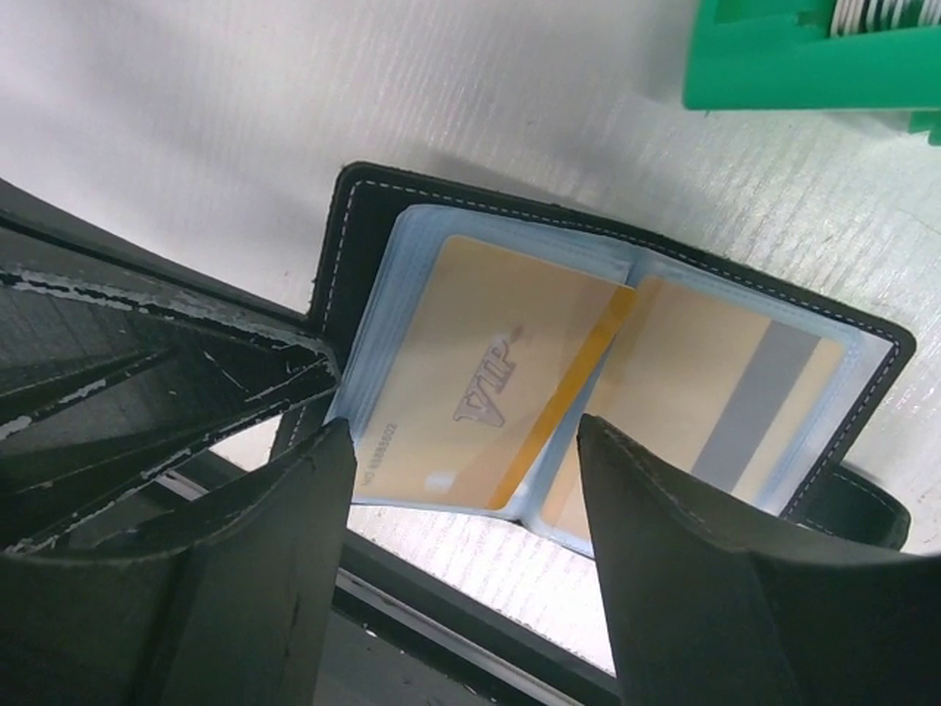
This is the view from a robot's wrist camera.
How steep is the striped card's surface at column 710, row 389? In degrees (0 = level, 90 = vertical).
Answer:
4 deg.
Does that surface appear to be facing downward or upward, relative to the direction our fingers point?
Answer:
Up.
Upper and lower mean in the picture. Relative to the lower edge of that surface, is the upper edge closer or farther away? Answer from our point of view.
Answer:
Closer.
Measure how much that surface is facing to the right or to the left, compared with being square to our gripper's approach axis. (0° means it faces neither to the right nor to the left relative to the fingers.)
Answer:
Left by 9 deg.
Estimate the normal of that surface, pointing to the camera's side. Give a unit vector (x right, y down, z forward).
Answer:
x=-0.14, y=0.35, z=-0.93
